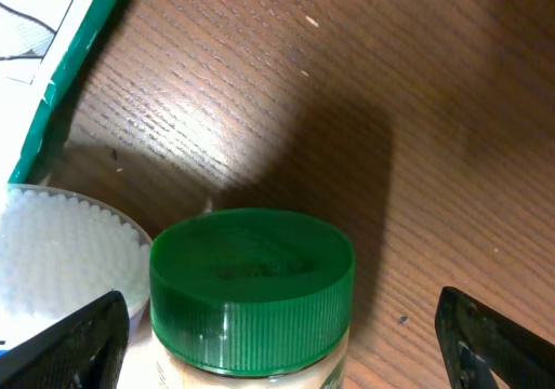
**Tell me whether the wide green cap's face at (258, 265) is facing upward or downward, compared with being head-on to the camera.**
up

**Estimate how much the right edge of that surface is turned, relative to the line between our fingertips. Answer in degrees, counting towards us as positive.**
-3

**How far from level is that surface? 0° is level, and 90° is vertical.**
81°

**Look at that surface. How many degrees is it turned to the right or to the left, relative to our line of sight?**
3° right

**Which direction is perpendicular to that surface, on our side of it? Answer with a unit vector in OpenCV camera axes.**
[0.07, -0.88, -0.46]

